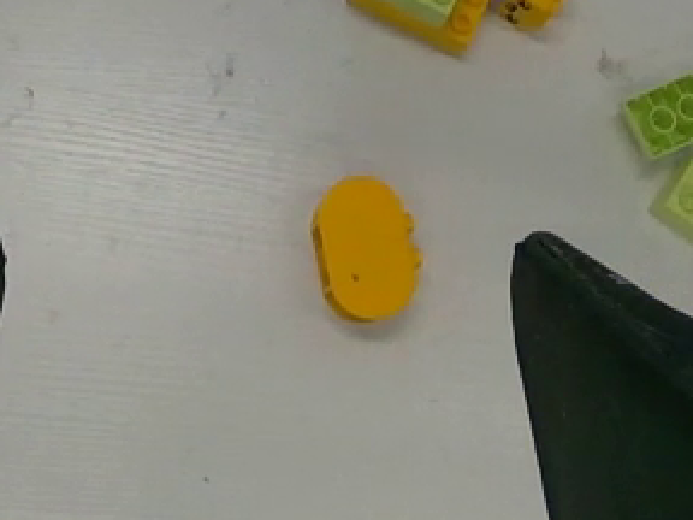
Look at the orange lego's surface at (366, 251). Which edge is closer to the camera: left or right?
Left
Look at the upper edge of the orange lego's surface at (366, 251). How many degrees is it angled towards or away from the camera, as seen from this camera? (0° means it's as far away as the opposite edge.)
7 degrees away
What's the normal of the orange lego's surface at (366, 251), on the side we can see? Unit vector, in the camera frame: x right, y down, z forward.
x=0.15, y=-0.11, z=-0.98
